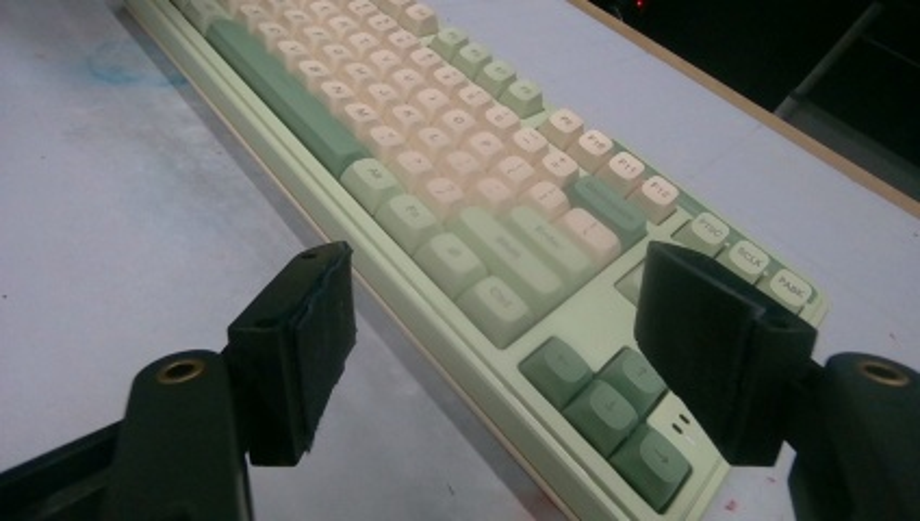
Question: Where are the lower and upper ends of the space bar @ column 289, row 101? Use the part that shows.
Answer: column 353, row 168 and column 214, row 21

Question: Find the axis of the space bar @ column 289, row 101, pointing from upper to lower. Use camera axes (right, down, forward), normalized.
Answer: x=0.65, y=0.67, z=-0.36

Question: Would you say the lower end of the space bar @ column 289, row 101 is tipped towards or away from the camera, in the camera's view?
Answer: Towards

